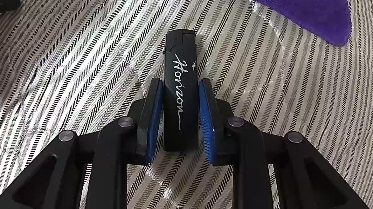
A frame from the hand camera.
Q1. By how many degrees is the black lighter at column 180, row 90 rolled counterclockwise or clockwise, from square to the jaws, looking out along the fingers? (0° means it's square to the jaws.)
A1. 1 degree clockwise

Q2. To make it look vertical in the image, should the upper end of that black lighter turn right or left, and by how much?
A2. turn it 1 degree left

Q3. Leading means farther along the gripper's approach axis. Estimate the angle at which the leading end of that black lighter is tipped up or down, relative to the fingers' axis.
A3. 52 degrees up

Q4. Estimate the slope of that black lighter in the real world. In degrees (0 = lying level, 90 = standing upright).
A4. 3 degrees

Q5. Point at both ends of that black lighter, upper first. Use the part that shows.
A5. column 180, row 29 and column 179, row 152

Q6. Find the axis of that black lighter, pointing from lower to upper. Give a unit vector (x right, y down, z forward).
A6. x=0.00, y=-1.00, z=0.04

